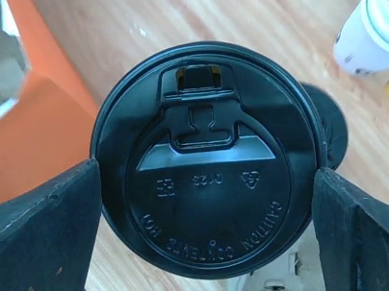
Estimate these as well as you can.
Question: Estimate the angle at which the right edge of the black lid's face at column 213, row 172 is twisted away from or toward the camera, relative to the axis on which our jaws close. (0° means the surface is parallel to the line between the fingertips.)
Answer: 0 degrees

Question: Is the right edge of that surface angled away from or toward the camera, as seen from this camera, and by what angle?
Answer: Toward by 2 degrees

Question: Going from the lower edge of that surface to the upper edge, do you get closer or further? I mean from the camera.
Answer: Closer

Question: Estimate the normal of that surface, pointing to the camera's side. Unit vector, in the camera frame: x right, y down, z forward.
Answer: (-0.08, 0.12, -0.99)

